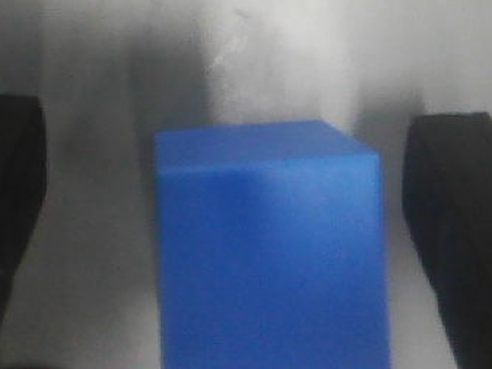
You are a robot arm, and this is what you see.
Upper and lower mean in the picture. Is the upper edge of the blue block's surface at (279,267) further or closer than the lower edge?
closer
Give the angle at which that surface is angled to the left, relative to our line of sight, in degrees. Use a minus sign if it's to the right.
-12
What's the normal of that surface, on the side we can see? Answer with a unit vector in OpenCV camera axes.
(0.15, 0.20, -0.97)
